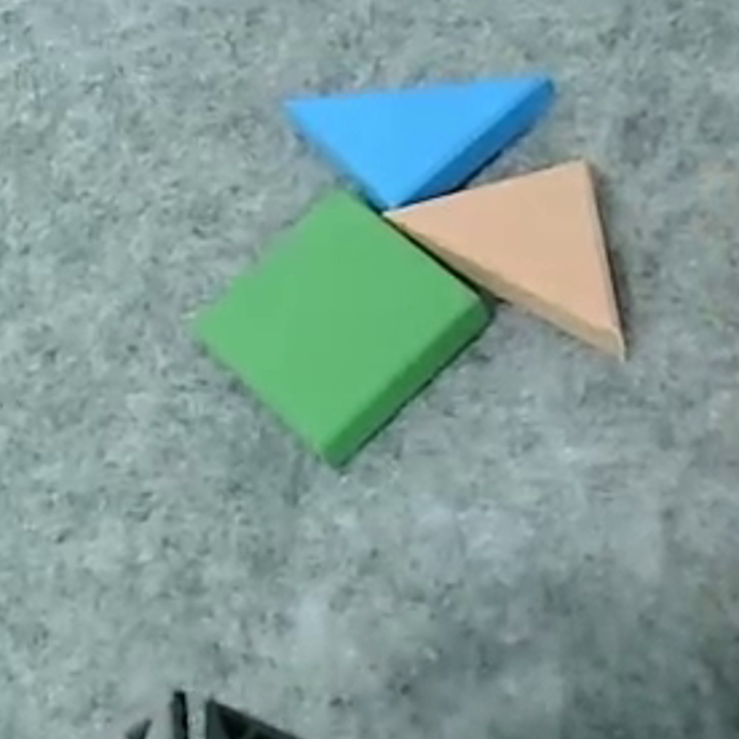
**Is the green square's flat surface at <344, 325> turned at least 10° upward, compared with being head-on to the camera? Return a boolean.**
true

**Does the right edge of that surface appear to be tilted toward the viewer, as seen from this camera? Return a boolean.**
true

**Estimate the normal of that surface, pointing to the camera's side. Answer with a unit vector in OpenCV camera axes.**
[-0.25, -0.45, -0.86]

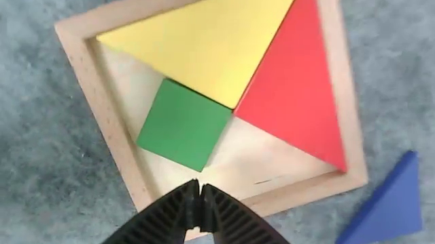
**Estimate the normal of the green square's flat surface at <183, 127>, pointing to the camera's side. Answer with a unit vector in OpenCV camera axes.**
[0.06, 0.22, -0.97]

